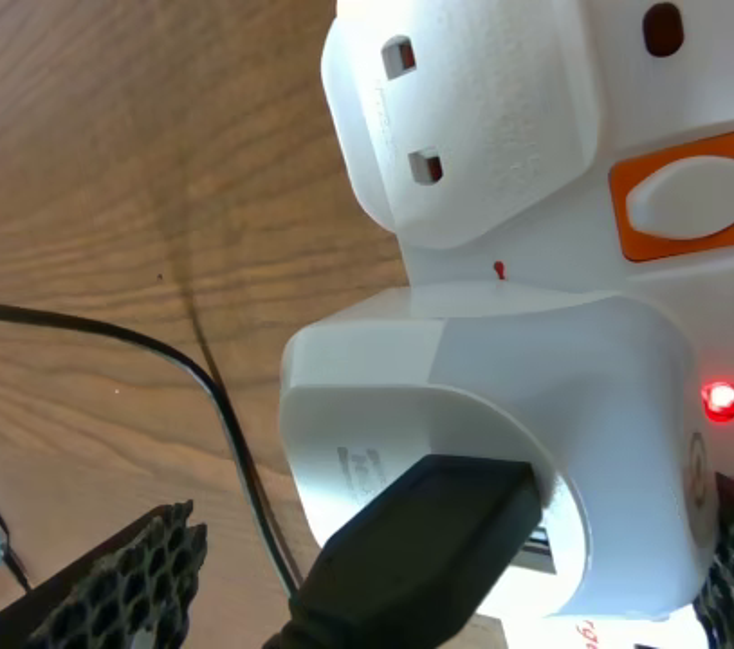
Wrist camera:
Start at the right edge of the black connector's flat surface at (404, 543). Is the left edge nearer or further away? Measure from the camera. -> further away
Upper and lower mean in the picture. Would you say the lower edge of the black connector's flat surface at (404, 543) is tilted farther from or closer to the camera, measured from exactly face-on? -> closer
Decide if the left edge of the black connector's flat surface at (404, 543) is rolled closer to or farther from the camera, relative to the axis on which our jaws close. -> farther
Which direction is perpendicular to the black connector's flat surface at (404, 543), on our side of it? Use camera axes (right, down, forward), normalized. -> [-0.21, -0.95, -0.22]
